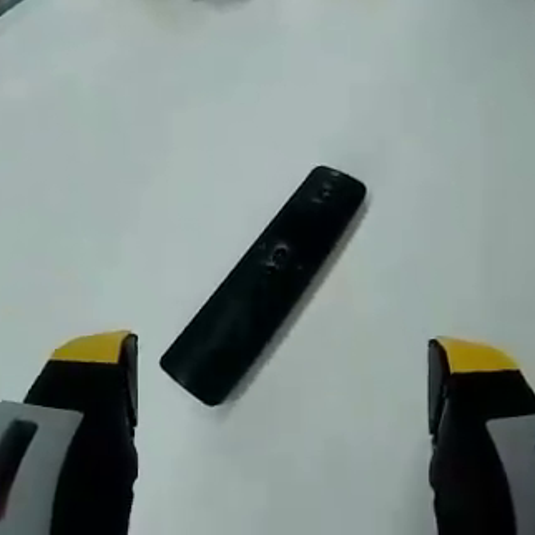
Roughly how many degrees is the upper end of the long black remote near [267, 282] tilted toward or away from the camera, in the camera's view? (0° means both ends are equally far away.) 16 deg away
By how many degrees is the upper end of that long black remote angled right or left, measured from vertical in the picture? 38 deg right
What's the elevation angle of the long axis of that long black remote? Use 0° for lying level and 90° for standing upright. 0 deg
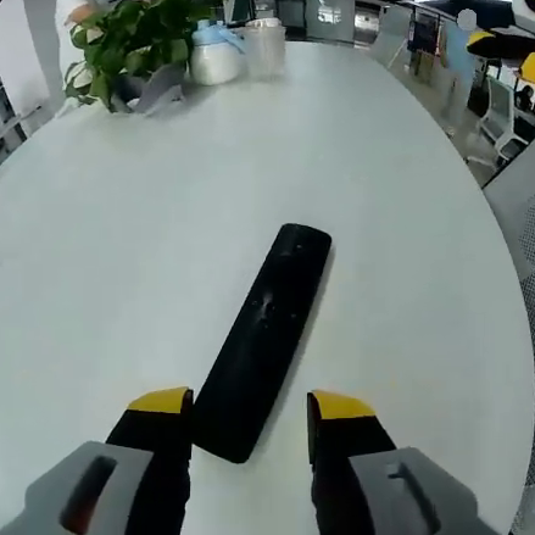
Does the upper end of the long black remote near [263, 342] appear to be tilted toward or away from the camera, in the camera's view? Away
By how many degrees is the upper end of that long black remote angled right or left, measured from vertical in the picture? 23 deg right
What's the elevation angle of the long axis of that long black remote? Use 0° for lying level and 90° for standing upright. 0 deg
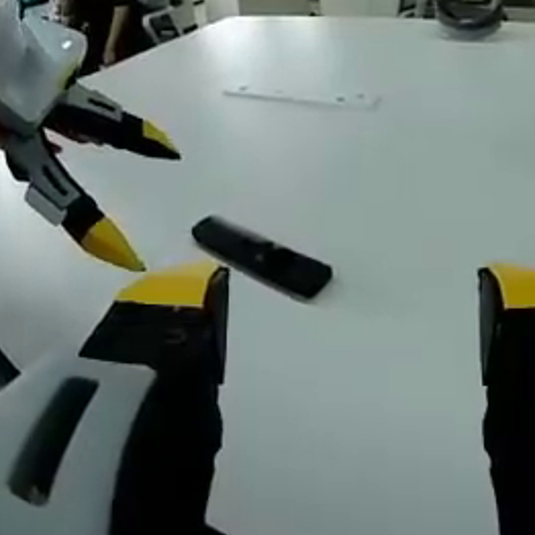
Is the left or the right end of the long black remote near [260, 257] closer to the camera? Right
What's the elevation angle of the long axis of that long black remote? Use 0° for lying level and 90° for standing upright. 0 deg
